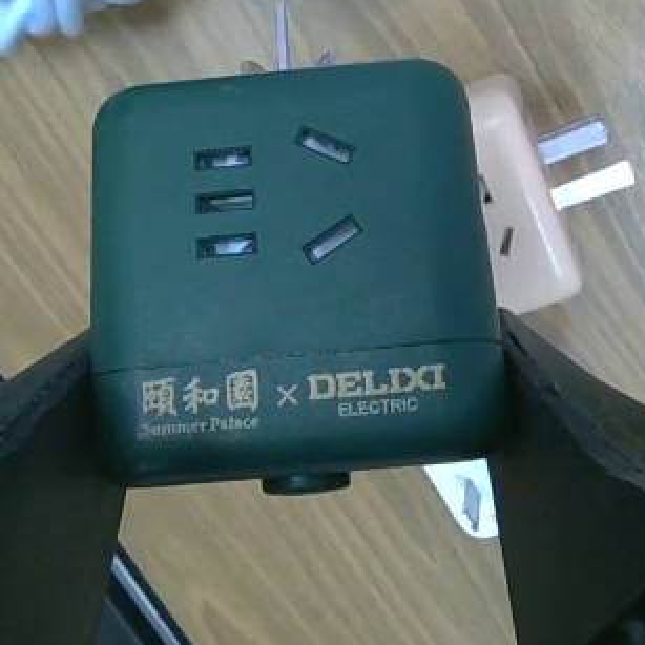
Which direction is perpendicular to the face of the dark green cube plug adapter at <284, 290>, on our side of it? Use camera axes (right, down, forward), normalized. [-0.03, -0.11, -0.99]
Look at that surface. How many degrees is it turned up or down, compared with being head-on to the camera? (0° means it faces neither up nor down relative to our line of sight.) Up by 9°.
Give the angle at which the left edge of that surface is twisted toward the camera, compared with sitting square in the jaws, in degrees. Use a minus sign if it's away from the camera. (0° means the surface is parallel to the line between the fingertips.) 0
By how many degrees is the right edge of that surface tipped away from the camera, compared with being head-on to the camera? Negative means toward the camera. -5
